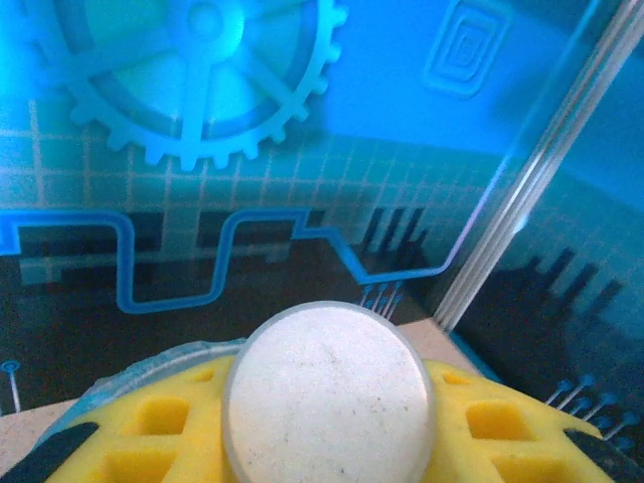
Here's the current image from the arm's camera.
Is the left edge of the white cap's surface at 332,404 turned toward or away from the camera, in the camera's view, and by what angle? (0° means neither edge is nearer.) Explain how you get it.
Normal (right, down, forward): x=0.10, y=-0.57, z=-0.82
Result: 7 degrees toward.

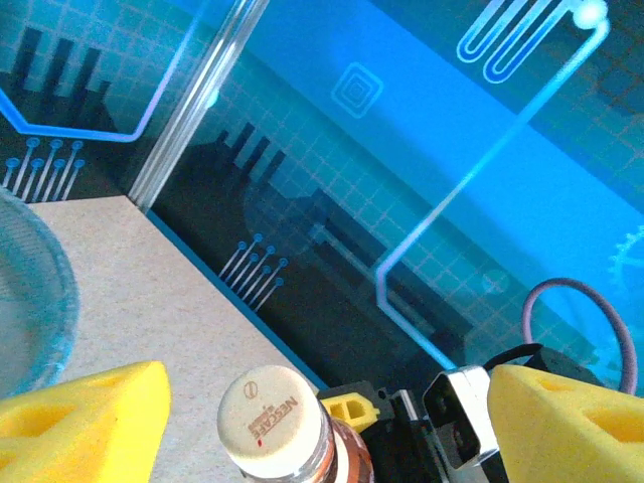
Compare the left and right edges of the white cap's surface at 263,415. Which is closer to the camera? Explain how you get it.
Normal (right, down, forward): x=-0.20, y=-0.63, z=-0.75
Result: Right.

